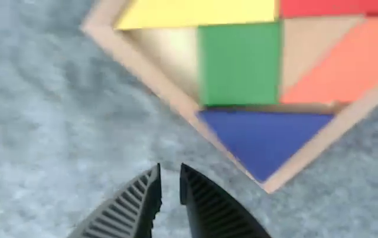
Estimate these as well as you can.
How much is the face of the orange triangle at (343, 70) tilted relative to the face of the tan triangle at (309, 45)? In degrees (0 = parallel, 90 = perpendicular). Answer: 1 deg.
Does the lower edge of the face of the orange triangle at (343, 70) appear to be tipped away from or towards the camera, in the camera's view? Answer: Away from the camera.
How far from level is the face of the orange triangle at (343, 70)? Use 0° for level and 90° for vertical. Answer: 1 deg.
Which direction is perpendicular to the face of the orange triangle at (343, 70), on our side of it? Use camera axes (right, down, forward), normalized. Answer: [-0.05, 0.31, -0.95]
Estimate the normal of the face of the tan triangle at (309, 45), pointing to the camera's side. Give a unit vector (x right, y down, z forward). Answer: [-0.04, 0.33, -0.94]
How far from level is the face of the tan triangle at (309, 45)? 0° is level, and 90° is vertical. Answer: 1 deg.
